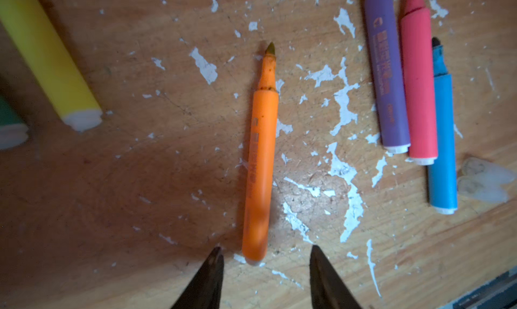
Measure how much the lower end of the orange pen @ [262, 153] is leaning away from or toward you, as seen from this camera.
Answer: 5° away from me.
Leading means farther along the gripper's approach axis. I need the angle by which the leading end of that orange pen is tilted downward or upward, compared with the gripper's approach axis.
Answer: 67° upward.
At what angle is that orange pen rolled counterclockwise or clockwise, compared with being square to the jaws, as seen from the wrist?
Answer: 5° clockwise.
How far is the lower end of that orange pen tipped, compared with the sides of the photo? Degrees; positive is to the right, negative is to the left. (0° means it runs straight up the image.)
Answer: -4
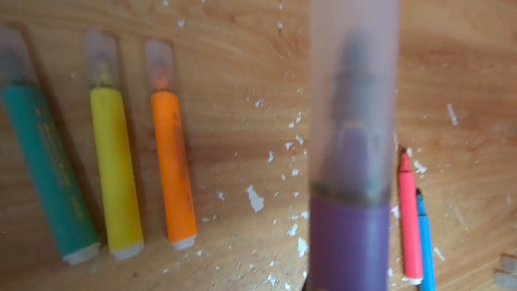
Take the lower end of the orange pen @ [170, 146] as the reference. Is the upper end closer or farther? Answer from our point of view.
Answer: Farther.
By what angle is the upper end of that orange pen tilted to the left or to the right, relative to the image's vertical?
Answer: 7° to the left.
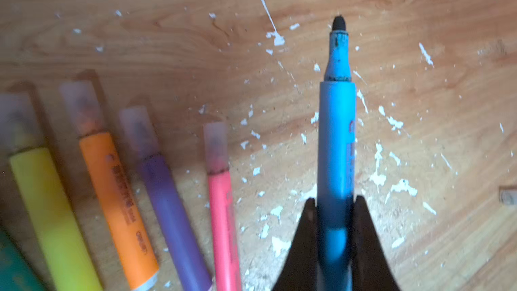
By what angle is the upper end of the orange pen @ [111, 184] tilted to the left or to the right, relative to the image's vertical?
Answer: 20° to the left.
